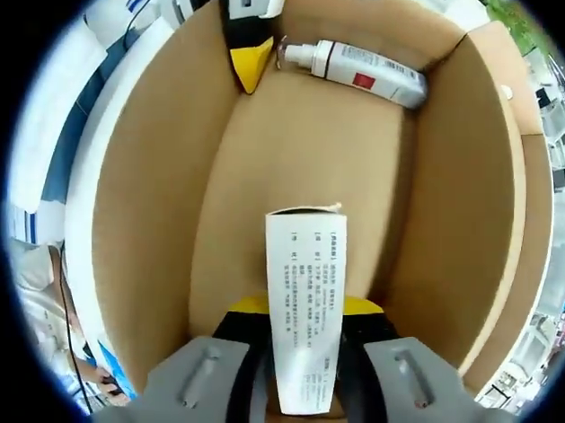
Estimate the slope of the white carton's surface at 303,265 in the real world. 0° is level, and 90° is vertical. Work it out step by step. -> Normal (right, down, forward): (-0.12, -0.13, -0.98)
Up: (-0.08, -0.04, -1.00)
Result: 5 degrees
